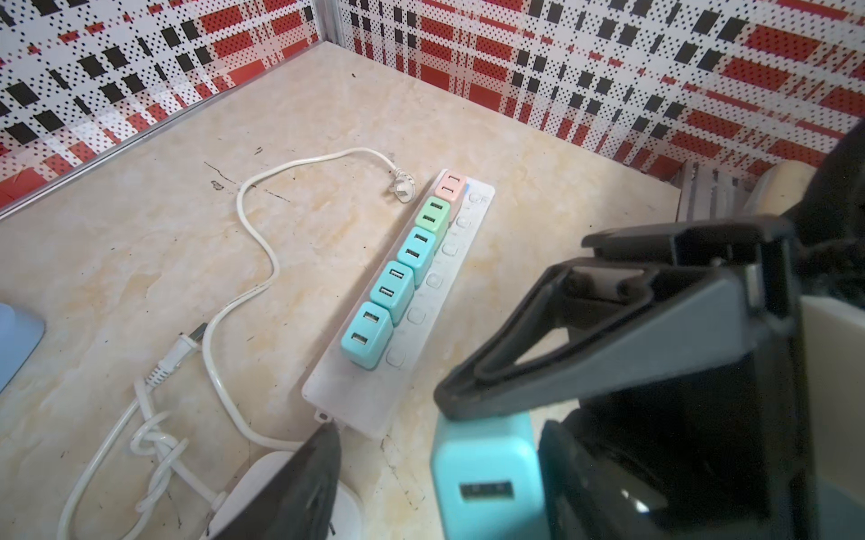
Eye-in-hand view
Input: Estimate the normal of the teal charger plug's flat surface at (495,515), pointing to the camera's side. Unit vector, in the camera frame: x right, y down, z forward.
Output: x=-0.14, y=0.16, z=-0.98
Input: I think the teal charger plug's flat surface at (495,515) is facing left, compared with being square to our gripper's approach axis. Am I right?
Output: Yes.
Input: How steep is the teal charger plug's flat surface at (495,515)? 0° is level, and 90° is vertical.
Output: 43°.
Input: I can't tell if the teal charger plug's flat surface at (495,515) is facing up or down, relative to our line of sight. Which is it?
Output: Down.
